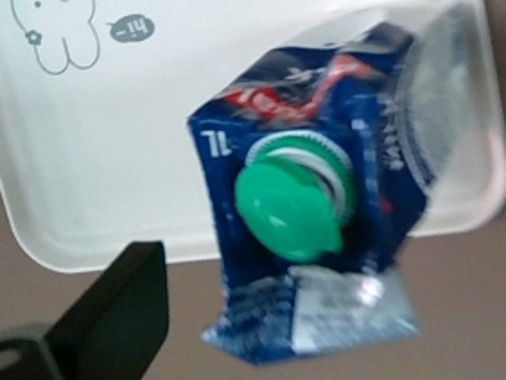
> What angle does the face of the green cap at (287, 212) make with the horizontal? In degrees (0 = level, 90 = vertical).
5°
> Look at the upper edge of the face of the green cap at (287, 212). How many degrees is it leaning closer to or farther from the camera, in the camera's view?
21° closer
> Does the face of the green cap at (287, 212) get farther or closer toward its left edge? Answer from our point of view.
farther
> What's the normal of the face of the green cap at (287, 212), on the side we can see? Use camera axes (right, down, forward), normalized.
(-0.37, 0.31, -0.88)
